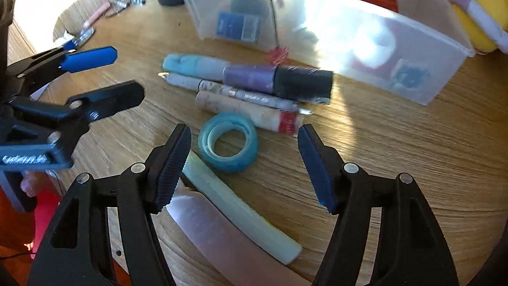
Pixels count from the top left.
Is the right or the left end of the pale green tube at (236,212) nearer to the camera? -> right
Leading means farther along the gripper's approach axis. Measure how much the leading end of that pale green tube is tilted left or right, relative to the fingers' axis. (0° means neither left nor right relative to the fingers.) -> left by 49°
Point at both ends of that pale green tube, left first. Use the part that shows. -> (183,157) and (296,258)
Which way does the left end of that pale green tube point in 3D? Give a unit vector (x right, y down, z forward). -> x=-0.74, y=-0.60, z=0.31
